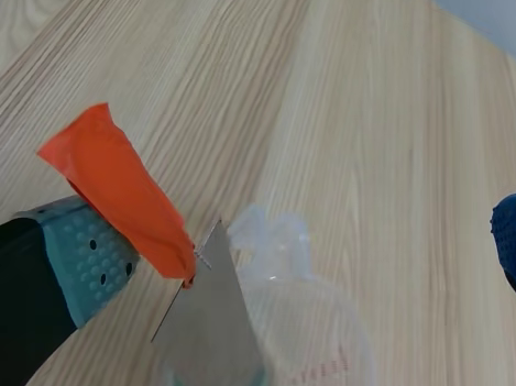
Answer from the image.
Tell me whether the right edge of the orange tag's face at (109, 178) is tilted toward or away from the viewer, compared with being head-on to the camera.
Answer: Away from the viewer.
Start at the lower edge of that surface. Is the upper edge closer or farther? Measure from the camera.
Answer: Closer.
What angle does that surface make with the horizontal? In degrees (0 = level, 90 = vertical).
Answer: 39 deg.
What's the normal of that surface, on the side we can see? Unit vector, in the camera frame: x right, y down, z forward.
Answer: (0.54, 0.18, -0.82)
